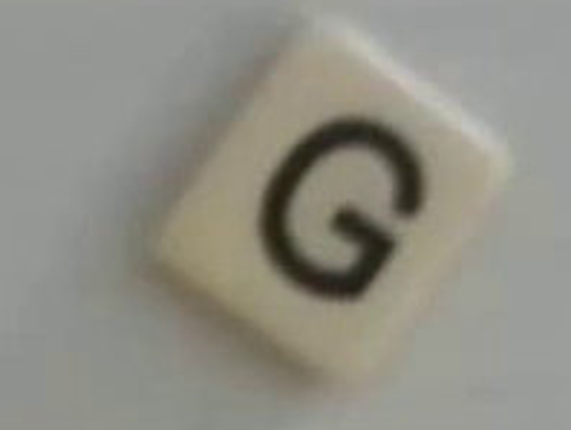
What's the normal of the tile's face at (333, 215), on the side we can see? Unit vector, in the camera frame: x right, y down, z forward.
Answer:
(0.30, -0.05, -0.95)
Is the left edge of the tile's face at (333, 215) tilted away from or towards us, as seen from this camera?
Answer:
Towards us.
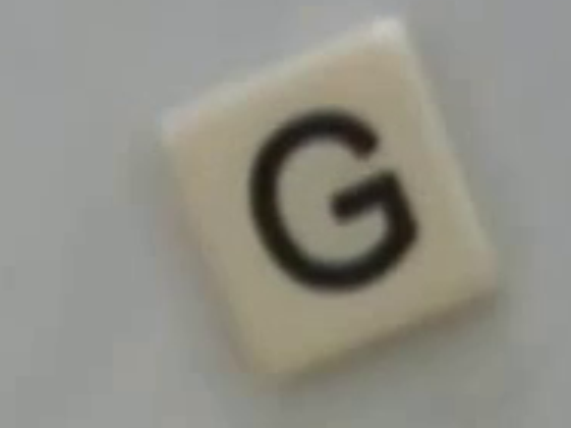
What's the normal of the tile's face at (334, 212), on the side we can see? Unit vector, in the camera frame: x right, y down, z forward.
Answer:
(-0.23, 0.04, -0.97)
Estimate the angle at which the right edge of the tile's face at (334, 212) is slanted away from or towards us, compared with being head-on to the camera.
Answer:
12 degrees towards us.
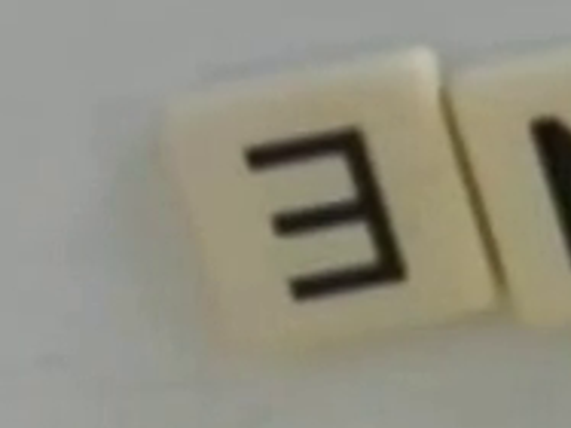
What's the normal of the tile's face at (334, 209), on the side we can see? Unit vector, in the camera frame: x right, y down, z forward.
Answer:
(-0.28, 0.28, -0.92)
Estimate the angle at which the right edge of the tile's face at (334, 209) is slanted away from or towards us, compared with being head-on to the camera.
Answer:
16 degrees towards us.
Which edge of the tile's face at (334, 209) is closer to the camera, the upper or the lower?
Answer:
The upper edge.
